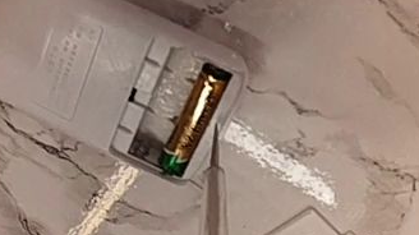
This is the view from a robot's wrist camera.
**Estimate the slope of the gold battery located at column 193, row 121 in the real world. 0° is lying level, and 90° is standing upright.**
1°

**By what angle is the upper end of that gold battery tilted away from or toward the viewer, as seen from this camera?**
toward the viewer by 28°

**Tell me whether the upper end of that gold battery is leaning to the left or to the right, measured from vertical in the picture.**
to the right

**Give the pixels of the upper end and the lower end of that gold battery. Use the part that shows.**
column 219, row 68 and column 167, row 173

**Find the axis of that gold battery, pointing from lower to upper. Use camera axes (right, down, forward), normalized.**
(0.41, -0.80, -0.44)

